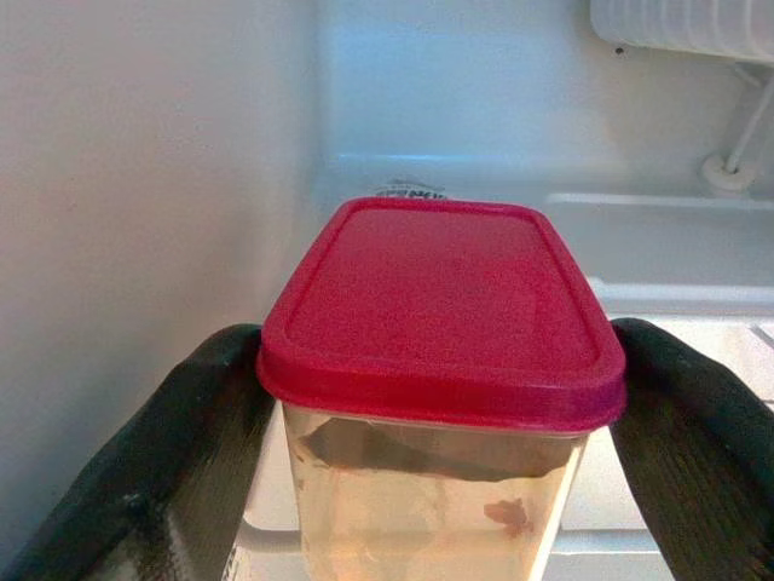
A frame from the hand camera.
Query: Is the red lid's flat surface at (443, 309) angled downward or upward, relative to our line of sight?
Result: Upward
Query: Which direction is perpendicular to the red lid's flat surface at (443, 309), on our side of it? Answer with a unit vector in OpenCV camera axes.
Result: x=0.03, y=-0.87, z=-0.49
